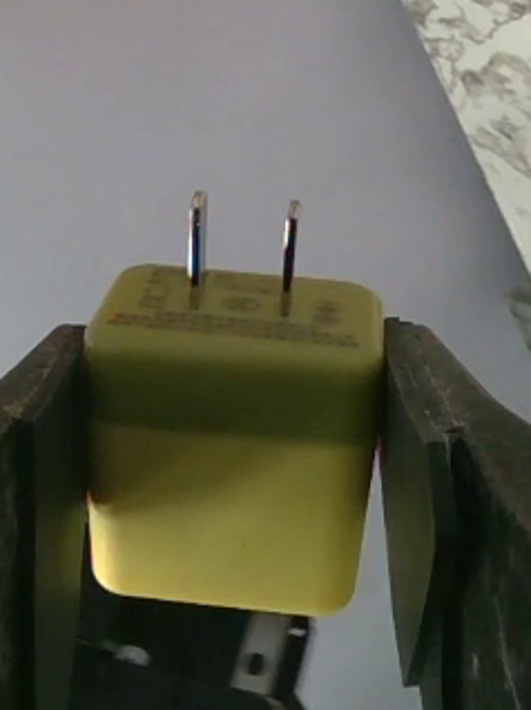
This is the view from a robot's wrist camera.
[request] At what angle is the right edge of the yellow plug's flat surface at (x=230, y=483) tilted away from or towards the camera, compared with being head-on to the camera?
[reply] 8 deg towards
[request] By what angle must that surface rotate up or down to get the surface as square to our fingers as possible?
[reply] turn it 29 deg down
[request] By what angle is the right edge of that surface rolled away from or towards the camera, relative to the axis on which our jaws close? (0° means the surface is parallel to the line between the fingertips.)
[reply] 5 deg towards
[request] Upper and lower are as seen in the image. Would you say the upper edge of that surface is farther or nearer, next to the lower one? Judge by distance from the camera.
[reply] nearer
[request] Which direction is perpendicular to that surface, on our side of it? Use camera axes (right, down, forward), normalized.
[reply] (-0.09, 0.49, -0.87)
